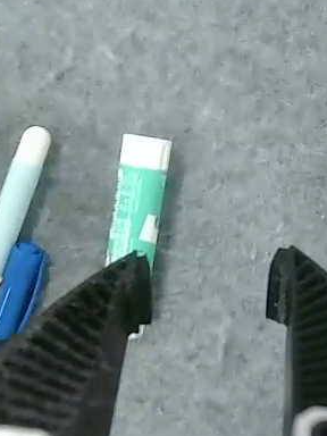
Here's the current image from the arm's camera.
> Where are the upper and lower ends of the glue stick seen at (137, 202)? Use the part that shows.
(149, 136) and (126, 268)
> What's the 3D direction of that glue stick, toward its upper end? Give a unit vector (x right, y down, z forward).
[0.18, -0.98, -0.14]
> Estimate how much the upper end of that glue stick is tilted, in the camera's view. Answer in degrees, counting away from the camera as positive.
-7
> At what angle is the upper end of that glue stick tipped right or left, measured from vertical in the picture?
Right by 10 degrees.
